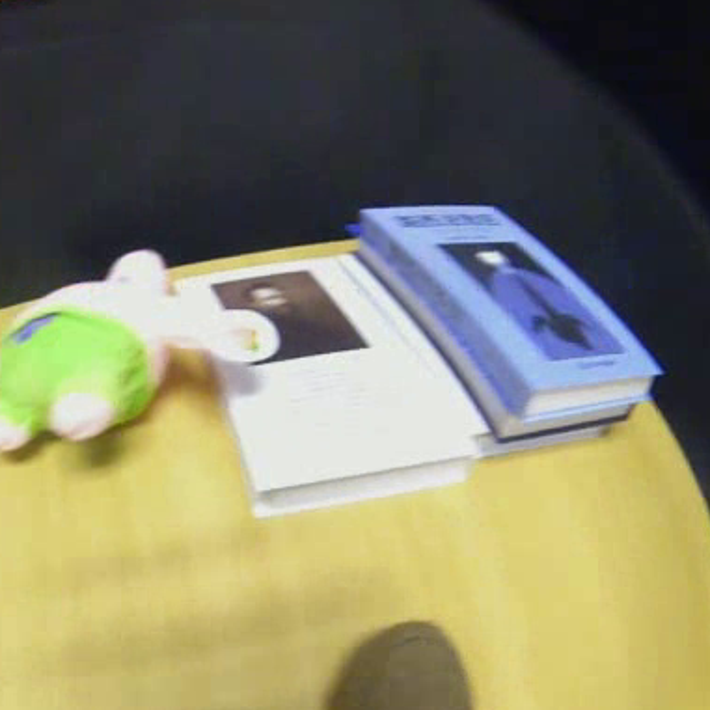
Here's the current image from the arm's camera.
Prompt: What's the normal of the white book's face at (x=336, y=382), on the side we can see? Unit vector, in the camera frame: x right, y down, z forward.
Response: (0.07, -0.76, -0.64)

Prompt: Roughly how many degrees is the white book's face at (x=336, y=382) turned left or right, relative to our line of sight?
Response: 5° right.

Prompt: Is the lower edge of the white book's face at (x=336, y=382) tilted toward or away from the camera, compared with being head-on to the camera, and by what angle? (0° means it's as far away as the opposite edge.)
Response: 47° toward the camera.

